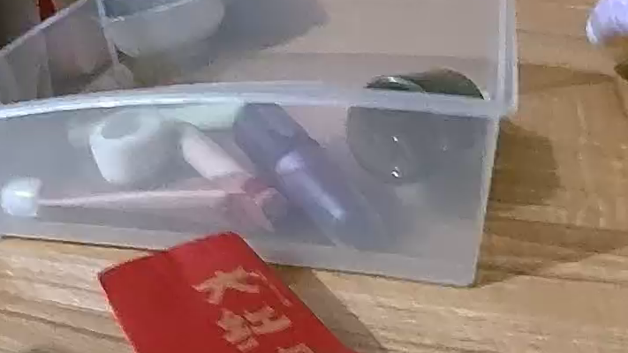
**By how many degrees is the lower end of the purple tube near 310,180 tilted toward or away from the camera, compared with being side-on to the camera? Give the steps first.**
Ends: lower 378,252; upper 241,110
Axis, upper to lower (right, down, forward): x=0.65, y=0.68, z=0.34
Result: 20 degrees away from the camera.

